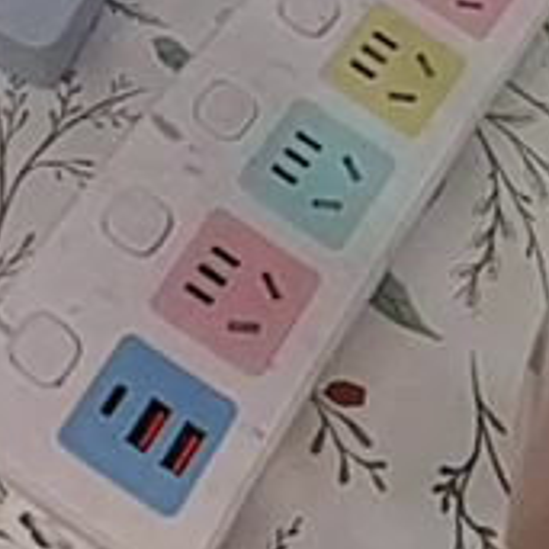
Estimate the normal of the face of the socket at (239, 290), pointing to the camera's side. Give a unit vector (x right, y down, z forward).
(0.12, -0.34, -0.93)
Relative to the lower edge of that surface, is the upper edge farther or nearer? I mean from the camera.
Farther.
